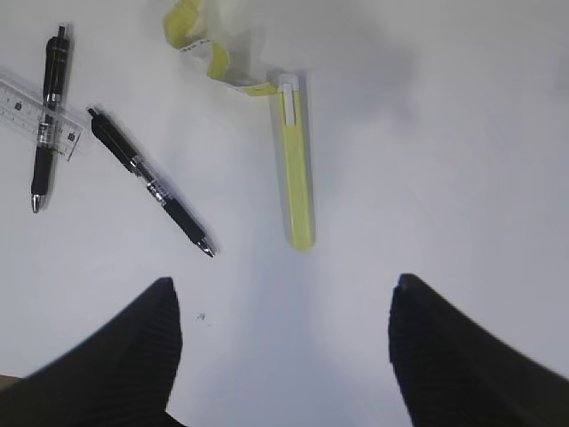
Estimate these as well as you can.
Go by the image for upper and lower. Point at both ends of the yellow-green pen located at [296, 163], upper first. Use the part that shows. [288, 73] and [303, 250]
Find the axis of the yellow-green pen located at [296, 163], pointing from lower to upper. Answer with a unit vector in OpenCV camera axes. x=-0.09, y=-0.98, z=-0.17
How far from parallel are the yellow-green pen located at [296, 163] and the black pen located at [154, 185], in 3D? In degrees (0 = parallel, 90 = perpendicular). 37°
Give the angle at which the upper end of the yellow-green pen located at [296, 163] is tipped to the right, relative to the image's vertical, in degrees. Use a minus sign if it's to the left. -5
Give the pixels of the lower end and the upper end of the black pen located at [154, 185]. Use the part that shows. [214, 255] and [88, 109]
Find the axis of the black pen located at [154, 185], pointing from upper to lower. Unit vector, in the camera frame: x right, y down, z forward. x=0.65, y=0.76, z=0.00
